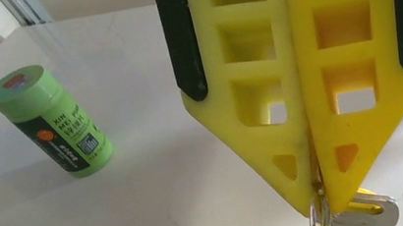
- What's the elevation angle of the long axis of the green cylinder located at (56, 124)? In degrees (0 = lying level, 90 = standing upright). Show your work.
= Ends: upper (10, 74); lower (98, 170)
Axis, lower to upper (right, down, forward): (-0.38, -0.72, -0.58)
Up: (-0.38, -0.70, -0.61)
Result: 88 degrees
